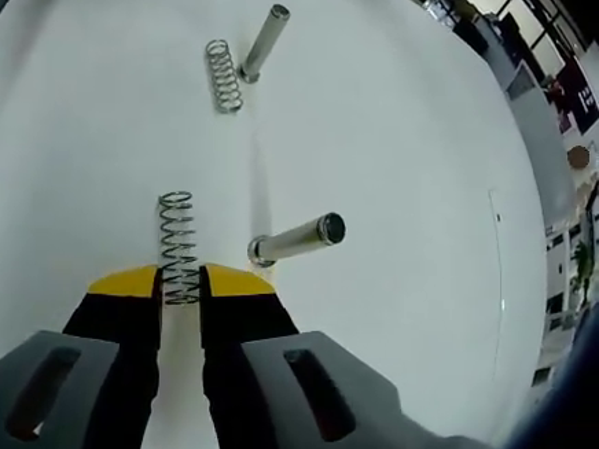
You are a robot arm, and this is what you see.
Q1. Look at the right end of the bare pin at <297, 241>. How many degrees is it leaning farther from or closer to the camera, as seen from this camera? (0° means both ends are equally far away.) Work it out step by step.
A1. Ends: right <344, 223>; left <248, 256>
Axis, left to right (right, down, forward): x=0.54, y=-0.22, z=-0.81
Result: closer by 58°

